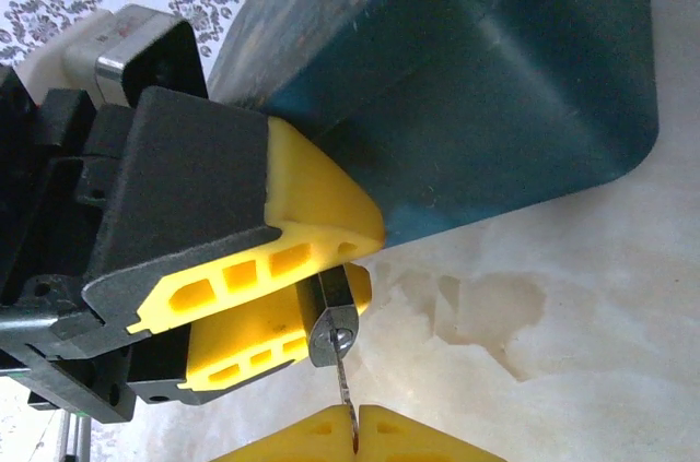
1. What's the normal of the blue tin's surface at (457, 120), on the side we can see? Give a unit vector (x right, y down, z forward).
[-0.19, 0.89, -0.41]
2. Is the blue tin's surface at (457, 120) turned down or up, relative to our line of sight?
Down.
